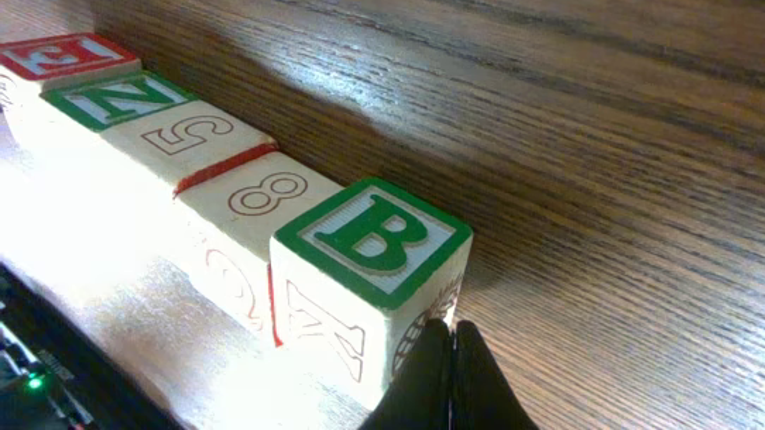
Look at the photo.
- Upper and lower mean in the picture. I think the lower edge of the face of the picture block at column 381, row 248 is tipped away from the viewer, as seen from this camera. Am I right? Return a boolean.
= false
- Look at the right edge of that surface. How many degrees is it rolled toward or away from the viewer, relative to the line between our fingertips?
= away from the viewer by 8°
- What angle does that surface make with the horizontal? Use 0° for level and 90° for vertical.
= 88°
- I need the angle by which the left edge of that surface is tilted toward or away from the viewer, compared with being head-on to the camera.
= toward the viewer by 4°
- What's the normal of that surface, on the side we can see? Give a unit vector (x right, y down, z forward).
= (0.06, -0.75, -0.66)
